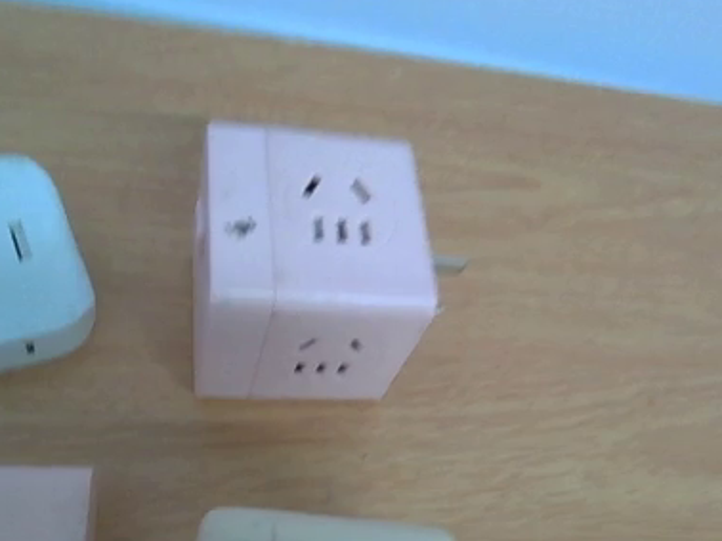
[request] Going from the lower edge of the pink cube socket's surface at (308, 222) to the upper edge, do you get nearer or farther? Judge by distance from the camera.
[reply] farther
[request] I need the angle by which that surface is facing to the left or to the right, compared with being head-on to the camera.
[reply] 14° right
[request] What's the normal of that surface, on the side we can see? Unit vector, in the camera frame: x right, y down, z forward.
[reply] x=0.25, y=-0.54, z=-0.80
